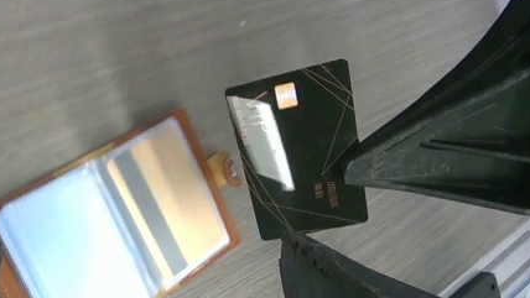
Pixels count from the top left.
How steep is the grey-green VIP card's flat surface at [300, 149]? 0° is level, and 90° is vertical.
46°.
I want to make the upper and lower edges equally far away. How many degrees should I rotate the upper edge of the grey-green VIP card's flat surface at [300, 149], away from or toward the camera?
Turn it away from the camera by 22°.
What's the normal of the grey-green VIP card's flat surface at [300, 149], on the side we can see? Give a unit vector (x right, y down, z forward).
[0.08, 0.37, -0.93]
